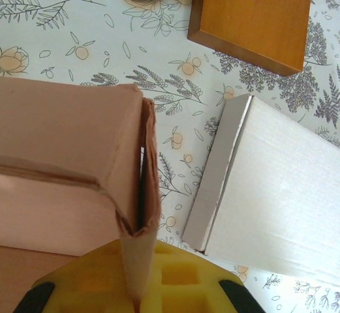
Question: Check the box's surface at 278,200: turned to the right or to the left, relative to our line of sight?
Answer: right

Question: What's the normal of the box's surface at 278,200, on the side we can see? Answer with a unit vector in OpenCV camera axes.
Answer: [0.49, 0.04, -0.87]

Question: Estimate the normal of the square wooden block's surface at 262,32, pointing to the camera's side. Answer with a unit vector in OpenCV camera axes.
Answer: [0.49, 0.02, -0.87]

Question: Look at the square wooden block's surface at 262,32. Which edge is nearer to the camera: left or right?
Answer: left

